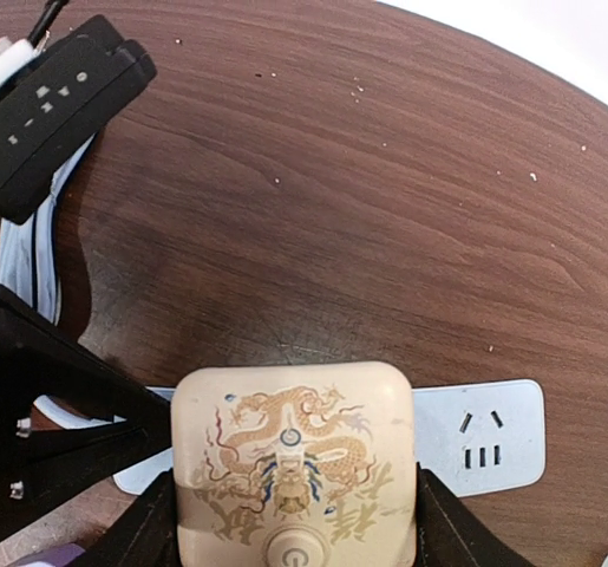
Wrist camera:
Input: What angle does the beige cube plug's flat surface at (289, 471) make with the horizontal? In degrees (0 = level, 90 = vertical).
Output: 9°
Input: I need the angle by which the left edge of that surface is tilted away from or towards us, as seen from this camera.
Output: 2° away
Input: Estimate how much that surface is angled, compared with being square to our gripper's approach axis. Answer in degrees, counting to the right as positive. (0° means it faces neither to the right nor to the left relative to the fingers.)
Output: -2
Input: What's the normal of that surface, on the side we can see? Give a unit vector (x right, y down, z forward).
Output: (-0.01, -0.27, -0.96)
